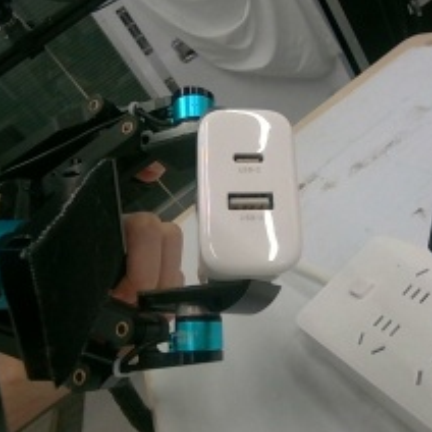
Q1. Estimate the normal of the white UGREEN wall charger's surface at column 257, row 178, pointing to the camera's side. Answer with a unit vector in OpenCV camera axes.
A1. (-0.02, -0.25, -0.97)

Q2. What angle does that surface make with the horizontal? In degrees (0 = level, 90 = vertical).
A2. 56 deg

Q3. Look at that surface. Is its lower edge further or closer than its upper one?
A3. closer

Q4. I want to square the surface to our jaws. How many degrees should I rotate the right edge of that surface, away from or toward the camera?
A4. turn it 2 deg toward the camera

